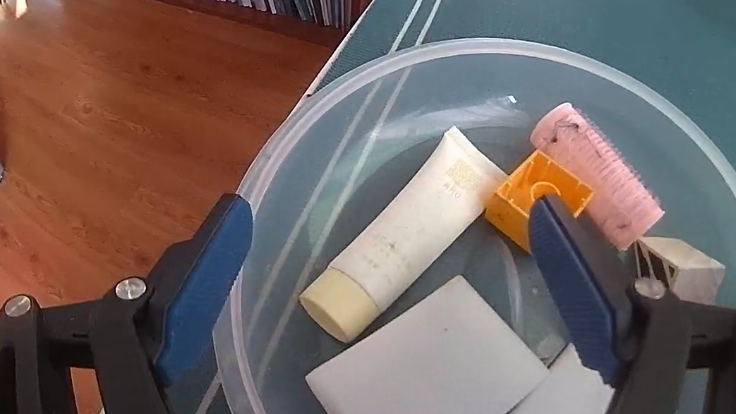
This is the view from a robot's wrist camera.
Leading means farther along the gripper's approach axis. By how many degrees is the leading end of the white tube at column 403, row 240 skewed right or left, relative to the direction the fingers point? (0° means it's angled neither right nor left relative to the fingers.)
right by 38 degrees

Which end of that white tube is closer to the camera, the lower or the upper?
lower

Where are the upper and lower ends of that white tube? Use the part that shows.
column 481, row 149 and column 321, row 326

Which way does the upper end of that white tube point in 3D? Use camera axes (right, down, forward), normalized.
[0.62, -0.61, 0.49]

